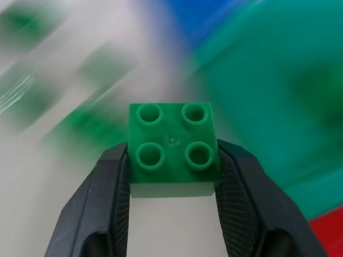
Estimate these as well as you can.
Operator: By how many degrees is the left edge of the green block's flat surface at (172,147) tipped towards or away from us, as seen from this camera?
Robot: 0°
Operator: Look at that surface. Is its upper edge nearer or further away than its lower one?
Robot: Further away
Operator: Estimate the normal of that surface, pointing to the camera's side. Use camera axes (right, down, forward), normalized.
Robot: (-0.01, -0.46, -0.89)
